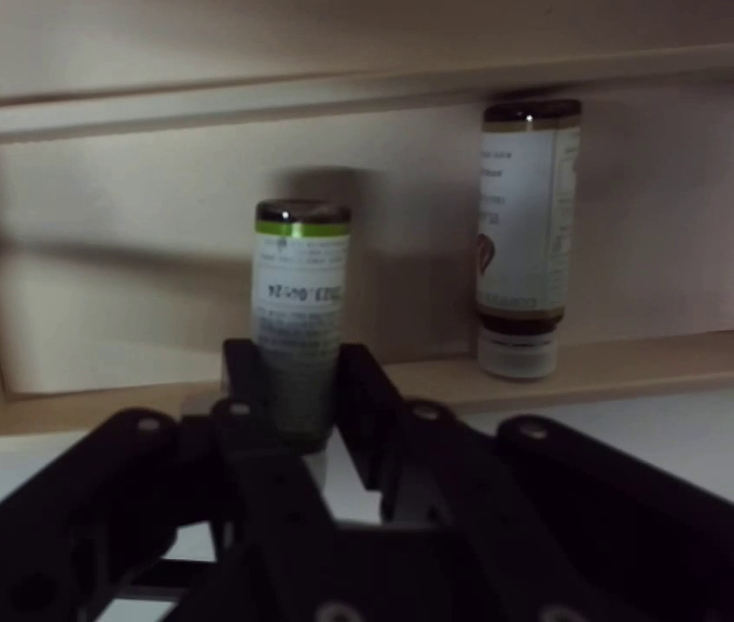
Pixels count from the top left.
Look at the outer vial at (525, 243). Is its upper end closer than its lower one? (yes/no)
yes
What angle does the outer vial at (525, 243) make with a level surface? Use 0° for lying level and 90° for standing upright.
2°
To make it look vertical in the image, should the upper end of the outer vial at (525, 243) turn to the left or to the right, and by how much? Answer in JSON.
{"turn": "left", "degrees": 4}
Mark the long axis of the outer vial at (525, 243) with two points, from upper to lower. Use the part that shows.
(536, 101) and (514, 378)
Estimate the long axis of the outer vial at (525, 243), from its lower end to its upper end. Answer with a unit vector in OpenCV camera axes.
x=0.01, y=-0.96, z=-0.28
